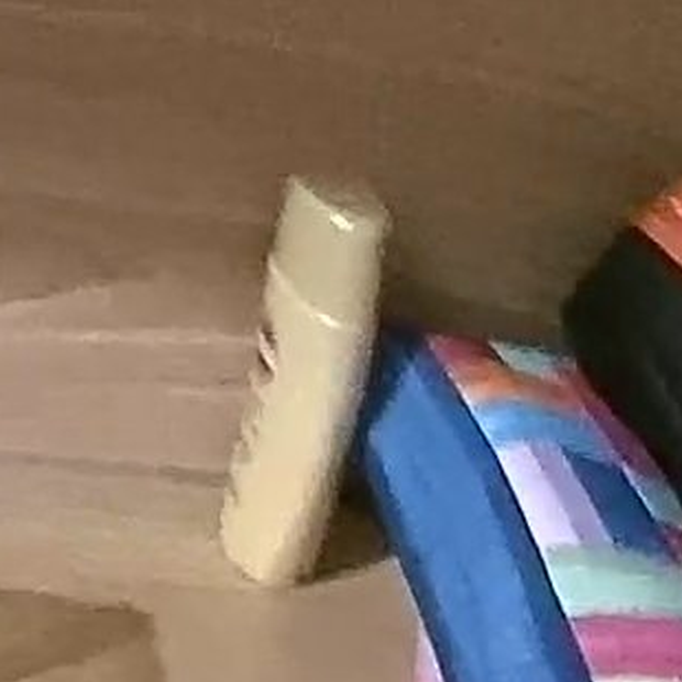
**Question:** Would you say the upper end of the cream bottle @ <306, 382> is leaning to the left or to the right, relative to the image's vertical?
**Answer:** Right

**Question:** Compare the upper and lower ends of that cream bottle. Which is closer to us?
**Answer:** Upper

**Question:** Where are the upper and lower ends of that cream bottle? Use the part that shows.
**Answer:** <341, 180> and <259, 582>

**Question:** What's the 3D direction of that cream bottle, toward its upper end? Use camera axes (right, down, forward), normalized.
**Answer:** x=0.22, y=-0.89, z=-0.41

